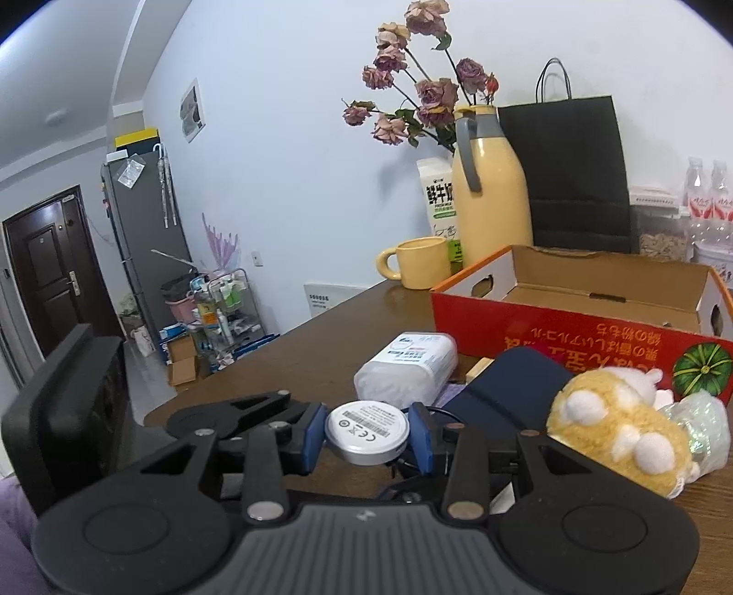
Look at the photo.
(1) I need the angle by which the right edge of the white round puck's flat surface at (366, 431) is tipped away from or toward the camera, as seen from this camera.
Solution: 0 degrees
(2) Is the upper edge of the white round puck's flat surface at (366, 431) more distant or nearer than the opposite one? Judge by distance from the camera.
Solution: more distant
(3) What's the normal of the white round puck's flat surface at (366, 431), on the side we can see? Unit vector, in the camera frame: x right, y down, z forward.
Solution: x=0.00, y=-0.94, z=-0.35
